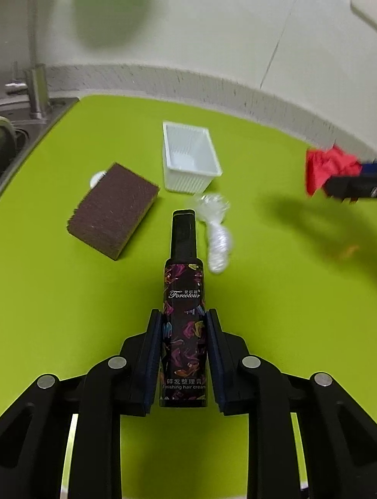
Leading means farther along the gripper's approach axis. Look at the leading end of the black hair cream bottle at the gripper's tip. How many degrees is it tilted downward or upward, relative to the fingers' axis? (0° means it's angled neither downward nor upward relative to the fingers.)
upward by 38 degrees

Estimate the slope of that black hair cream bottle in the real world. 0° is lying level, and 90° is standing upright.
8 degrees

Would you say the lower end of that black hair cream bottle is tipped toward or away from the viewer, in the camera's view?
toward the viewer

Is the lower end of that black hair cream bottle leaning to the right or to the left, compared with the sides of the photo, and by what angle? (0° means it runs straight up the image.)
to the left by 1 degree

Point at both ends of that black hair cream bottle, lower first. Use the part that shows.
(182, 407) and (184, 209)

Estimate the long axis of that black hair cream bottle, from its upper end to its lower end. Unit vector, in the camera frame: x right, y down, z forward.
[0.00, 0.78, -0.63]

